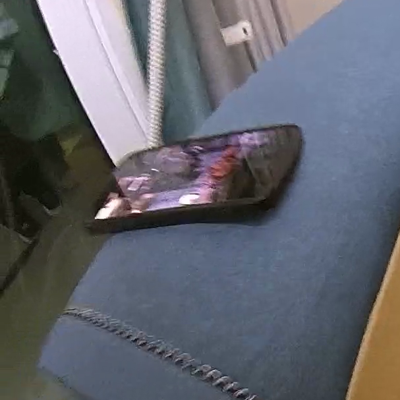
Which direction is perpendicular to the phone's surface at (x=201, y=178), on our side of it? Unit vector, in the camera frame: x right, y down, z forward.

(-0.42, -0.72, -0.54)

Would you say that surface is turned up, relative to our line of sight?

Yes.

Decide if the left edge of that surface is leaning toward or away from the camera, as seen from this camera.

Away.

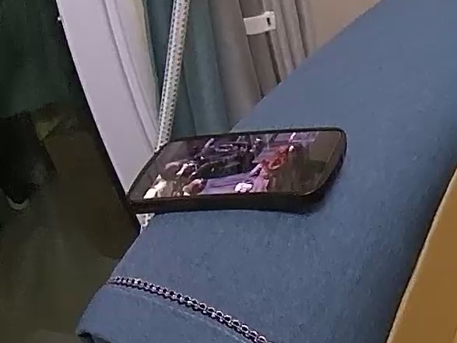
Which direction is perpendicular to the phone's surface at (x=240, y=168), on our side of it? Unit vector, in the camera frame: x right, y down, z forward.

(-0.29, -0.80, -0.53)

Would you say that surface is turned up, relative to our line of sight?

Yes.

